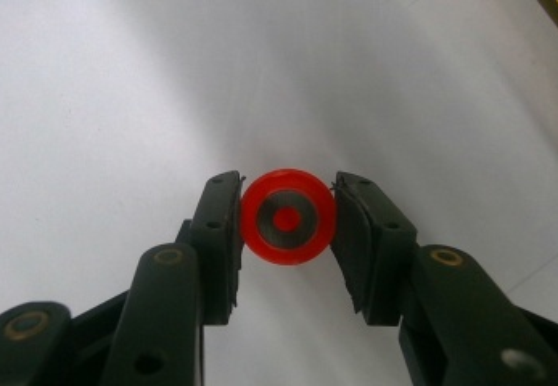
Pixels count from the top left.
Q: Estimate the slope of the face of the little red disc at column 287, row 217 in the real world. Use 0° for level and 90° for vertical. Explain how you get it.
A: Normal (right, down, forward): x=0.07, y=0.16, z=-0.99
Up: x=0.03, y=-0.03, z=-1.00
Result: 11°
